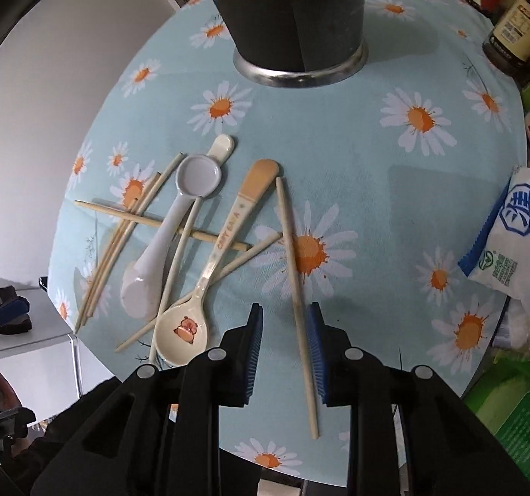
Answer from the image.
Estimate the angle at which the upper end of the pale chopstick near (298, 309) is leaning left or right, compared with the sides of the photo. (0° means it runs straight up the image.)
Left by 8 degrees.
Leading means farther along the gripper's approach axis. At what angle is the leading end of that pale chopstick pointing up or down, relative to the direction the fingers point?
Up by 73 degrees.
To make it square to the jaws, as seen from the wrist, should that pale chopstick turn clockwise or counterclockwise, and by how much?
Turn it clockwise by 9 degrees.
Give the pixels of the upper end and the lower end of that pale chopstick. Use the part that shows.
(279, 176) and (315, 439)
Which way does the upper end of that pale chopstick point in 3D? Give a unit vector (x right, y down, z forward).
x=-0.14, y=-0.99, z=0.07
